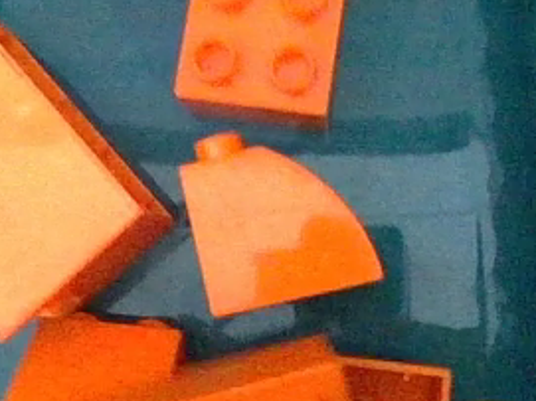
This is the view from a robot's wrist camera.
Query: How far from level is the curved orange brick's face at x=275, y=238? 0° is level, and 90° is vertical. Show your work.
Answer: Normal (right, down, forward): (-0.05, -0.13, -0.99)
Up: (-0.05, -0.08, -1.00)
Result: 3°
